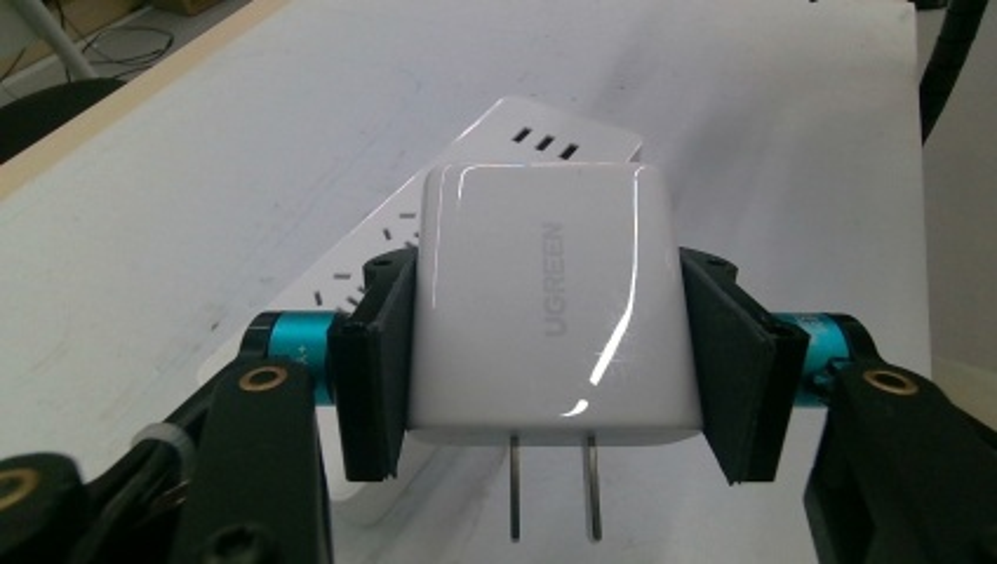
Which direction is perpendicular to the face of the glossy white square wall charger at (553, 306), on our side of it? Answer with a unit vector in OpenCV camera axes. x=-0.09, y=-0.36, z=-0.93
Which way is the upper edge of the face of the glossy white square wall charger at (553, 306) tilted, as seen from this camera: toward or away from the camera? away from the camera
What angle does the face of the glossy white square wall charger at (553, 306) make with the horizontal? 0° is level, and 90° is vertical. 17 degrees
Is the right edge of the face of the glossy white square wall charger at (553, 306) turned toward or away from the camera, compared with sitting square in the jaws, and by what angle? toward the camera by 5 degrees
